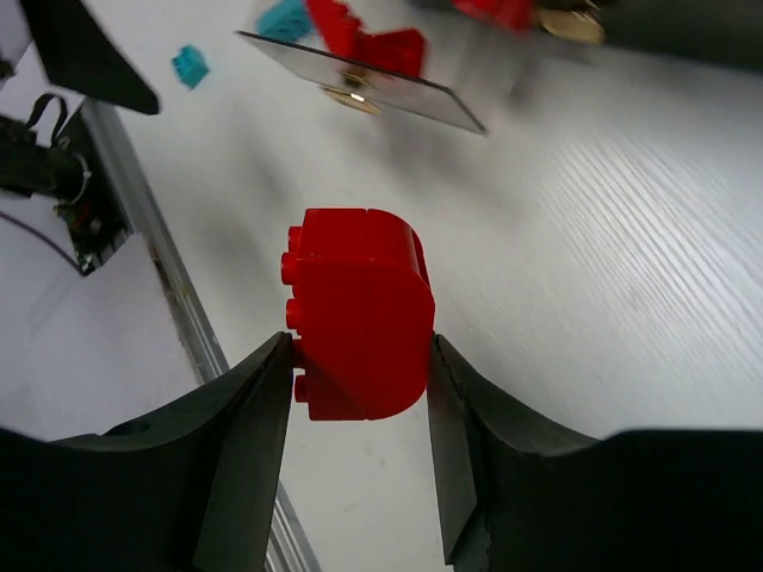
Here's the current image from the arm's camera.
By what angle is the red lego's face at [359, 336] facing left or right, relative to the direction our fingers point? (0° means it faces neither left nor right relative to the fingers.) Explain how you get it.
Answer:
Normal (right, down, forward): (0.03, 0.49, -0.87)
Fingers: (0.01, -0.77, 0.64)
Result: 2° right
